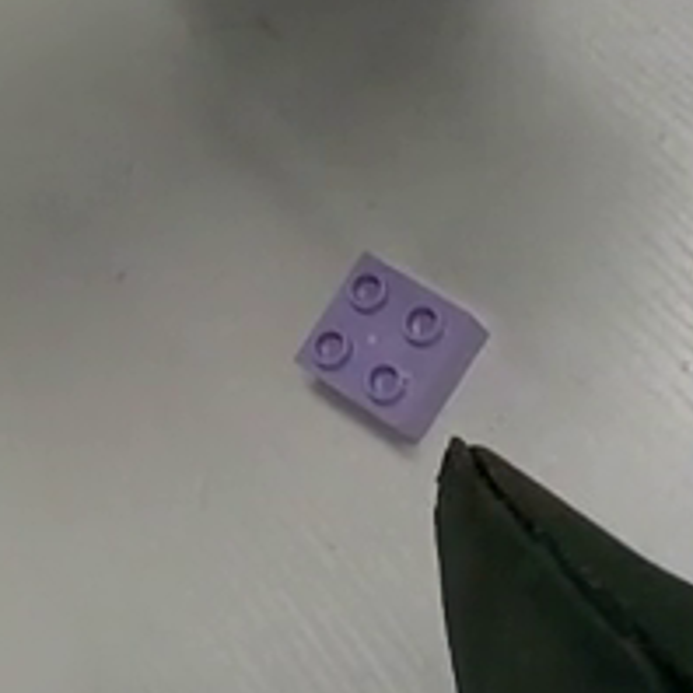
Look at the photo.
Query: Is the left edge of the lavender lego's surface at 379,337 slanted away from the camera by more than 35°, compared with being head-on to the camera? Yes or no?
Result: no
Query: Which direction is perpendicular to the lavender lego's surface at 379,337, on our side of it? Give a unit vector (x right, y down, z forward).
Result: x=-0.33, y=-0.22, z=-0.92
